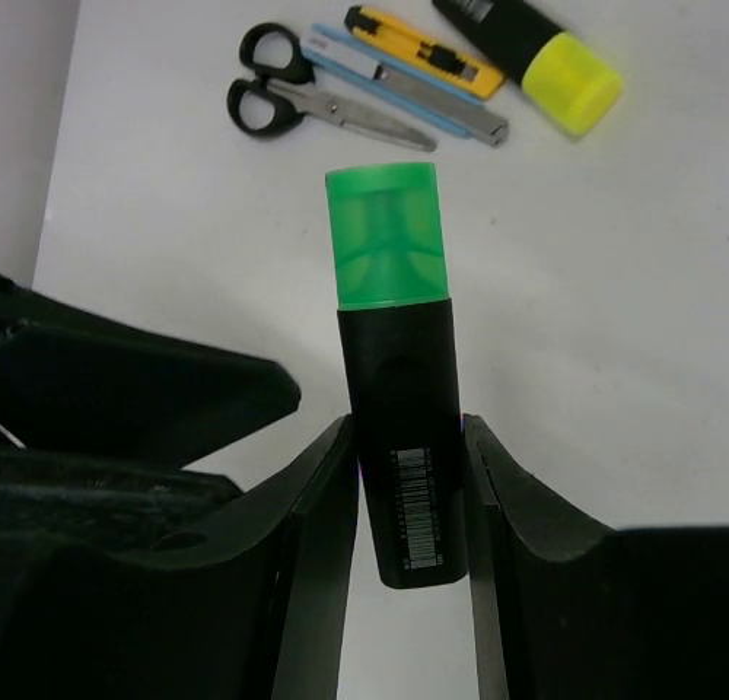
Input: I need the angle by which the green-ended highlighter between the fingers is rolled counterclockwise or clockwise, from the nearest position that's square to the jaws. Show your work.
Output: Ends: upper (385, 165); lower (418, 587)
Axis, lower to upper (right, down, forward): x=-0.09, y=-0.98, z=-0.16
Fingers: x=0.07, y=-0.76, z=0.64
Result: 4° counterclockwise
